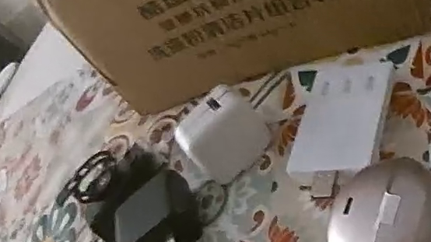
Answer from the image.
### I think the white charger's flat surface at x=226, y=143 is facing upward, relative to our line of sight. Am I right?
No

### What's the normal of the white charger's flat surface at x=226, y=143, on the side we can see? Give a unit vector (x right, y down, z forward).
x=0.36, y=0.42, z=-0.83

